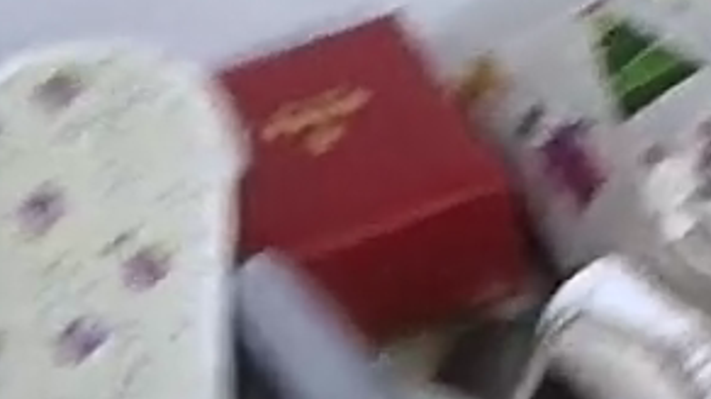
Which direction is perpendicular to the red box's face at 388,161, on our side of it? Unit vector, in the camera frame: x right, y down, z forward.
(-0.11, -0.73, -0.68)
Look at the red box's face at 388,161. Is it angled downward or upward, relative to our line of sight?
upward
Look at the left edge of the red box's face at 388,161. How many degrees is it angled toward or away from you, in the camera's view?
9° away from me
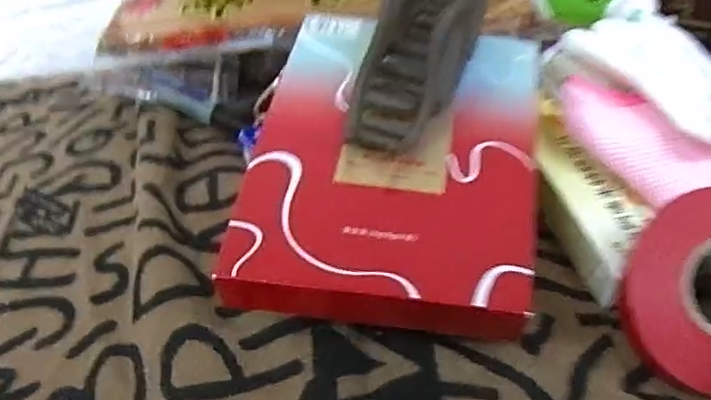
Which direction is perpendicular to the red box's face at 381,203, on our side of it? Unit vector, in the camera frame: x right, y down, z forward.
(-0.01, -0.61, -0.79)
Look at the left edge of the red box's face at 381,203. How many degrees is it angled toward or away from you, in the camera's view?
2° toward me
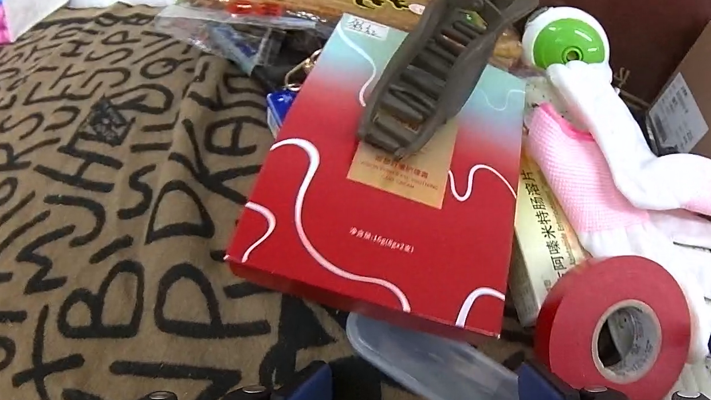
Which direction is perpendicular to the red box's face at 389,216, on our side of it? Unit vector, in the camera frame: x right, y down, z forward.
(0.16, -0.44, -0.88)
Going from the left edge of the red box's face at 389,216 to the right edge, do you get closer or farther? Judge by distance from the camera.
farther
